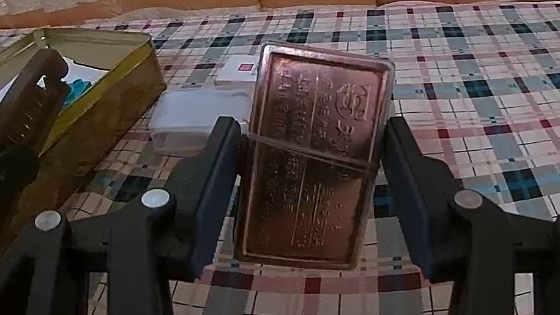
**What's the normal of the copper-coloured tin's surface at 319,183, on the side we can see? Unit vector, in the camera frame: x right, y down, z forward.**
x=-0.03, y=0.20, z=-0.98

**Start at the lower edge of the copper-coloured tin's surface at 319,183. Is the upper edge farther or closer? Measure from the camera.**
Closer

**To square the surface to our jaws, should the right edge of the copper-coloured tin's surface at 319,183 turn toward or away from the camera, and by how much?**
Turn it 2 degrees toward the camera

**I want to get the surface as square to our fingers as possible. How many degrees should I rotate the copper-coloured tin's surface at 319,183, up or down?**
Turn it 23 degrees down

